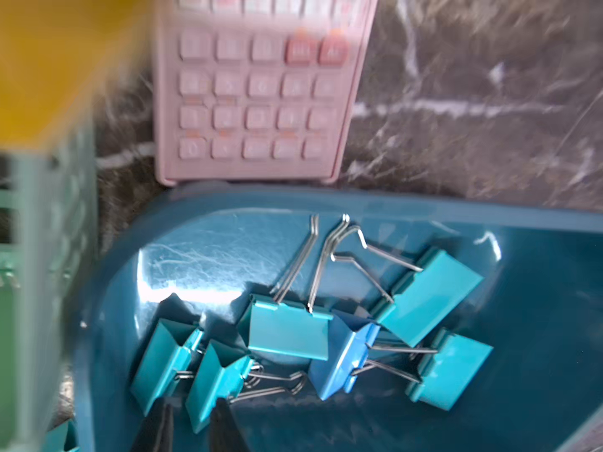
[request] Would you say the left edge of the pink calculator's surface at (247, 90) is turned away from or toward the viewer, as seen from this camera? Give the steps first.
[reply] Normal (right, down, forward): [0.46, 0.37, -0.81]
Result: toward
